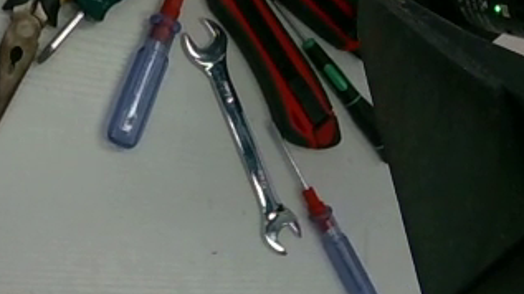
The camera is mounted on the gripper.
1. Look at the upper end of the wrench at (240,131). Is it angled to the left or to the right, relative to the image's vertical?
Left.
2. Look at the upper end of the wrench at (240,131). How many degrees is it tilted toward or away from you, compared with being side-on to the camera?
8° toward.
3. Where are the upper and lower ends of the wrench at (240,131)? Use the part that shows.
(197,21) and (289,251)
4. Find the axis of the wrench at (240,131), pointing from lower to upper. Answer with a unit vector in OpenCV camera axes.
[-0.37, -0.91, -0.17]
